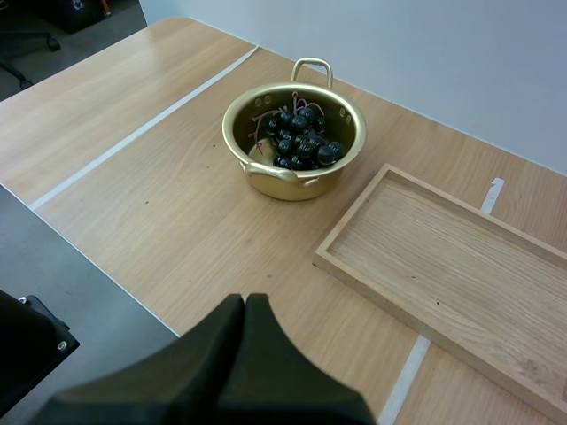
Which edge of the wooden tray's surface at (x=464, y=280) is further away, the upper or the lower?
the upper edge
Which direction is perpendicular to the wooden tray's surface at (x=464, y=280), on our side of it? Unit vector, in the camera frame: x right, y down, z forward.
x=0.00, y=-0.58, z=-0.82
